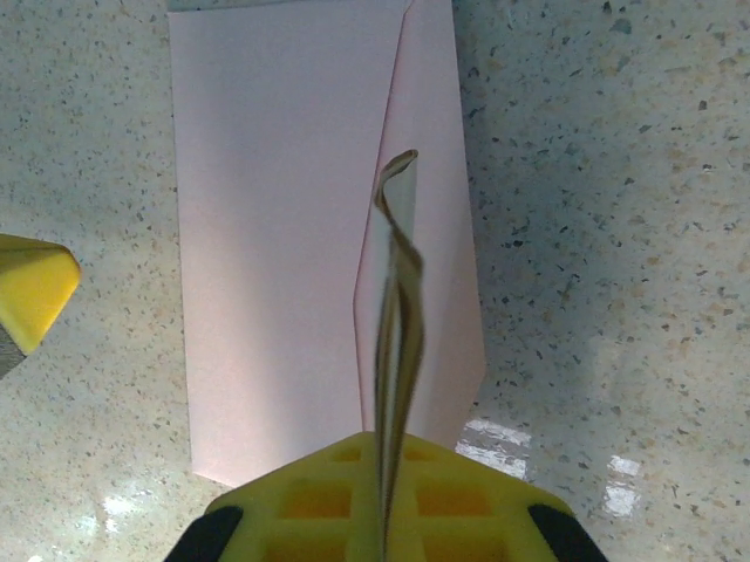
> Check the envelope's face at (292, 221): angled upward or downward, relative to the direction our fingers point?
upward
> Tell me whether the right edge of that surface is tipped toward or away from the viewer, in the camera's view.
toward the viewer
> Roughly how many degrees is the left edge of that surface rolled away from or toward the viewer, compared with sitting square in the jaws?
away from the viewer by 23 deg
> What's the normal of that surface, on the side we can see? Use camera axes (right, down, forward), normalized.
(-0.40, 0.19, -0.90)
